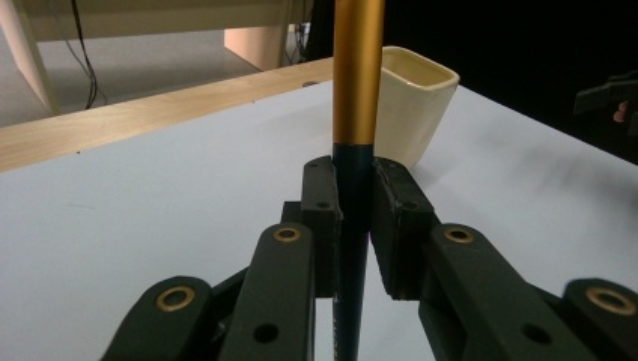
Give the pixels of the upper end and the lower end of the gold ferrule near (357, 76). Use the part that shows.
(362, 0) and (353, 144)
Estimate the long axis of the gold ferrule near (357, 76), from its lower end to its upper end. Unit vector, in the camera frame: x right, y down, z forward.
(0.02, -0.93, -0.36)
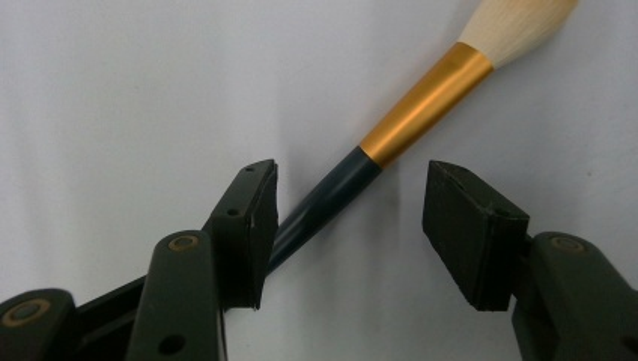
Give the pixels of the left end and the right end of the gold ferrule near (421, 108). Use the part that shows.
(371, 157) and (480, 51)
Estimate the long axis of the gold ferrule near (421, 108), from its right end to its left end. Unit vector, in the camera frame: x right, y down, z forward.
(-0.69, 0.69, 0.20)
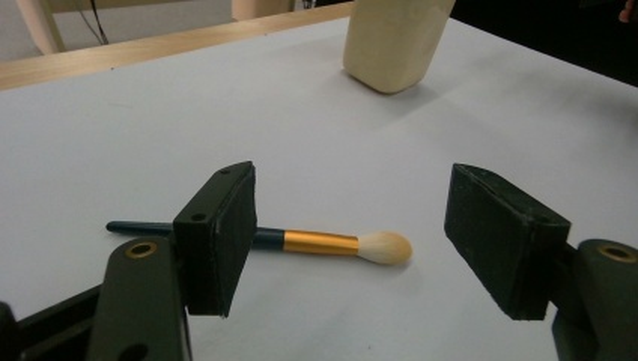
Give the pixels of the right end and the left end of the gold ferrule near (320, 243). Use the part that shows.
(357, 246) and (284, 239)
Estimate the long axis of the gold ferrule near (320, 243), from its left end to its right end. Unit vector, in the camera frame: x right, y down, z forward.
(0.99, 0.11, 0.08)
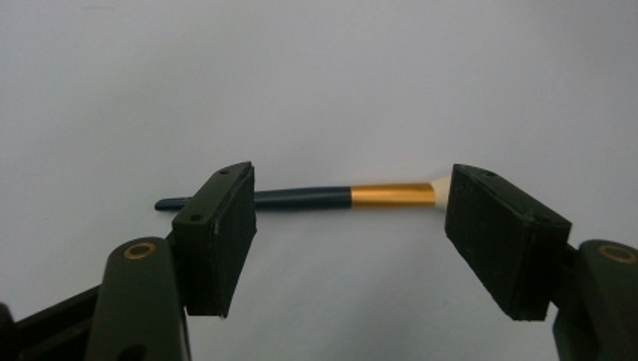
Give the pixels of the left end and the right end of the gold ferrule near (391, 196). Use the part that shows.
(351, 197) and (434, 194)
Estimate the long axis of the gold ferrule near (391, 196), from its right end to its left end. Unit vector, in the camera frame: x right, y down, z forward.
(-1.00, 0.04, -0.03)
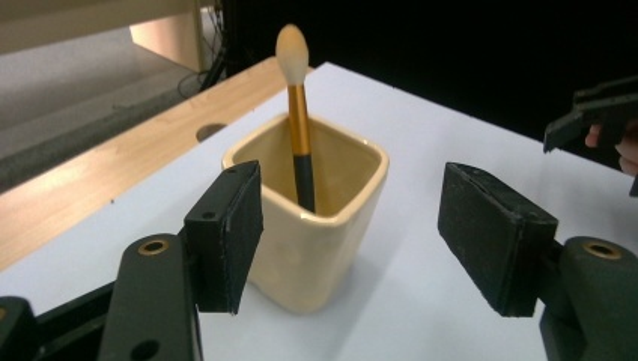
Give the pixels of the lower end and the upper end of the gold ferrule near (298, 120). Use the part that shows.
(301, 154) and (296, 85)
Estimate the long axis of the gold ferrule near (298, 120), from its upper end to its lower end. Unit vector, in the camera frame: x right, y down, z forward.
(0.07, 0.99, 0.09)
